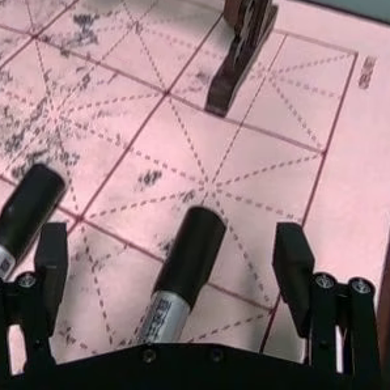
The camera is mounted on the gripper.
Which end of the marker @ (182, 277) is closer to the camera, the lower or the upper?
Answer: Lower.
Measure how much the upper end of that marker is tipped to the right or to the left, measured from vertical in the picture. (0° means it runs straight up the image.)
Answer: 22° right.
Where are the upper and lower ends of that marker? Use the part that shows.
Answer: (210, 210) and (152, 351)
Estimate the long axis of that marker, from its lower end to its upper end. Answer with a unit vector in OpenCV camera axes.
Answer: (0.36, -0.78, 0.51)
